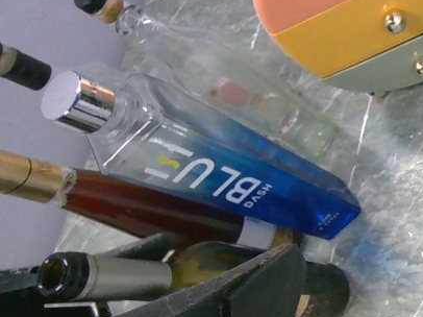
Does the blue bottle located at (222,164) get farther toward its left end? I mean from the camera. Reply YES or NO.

NO

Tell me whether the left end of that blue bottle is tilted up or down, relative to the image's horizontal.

up

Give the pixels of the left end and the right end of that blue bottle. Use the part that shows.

(42,93) and (357,217)

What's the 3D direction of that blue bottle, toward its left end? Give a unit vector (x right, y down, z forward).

(-0.74, -0.31, -0.60)

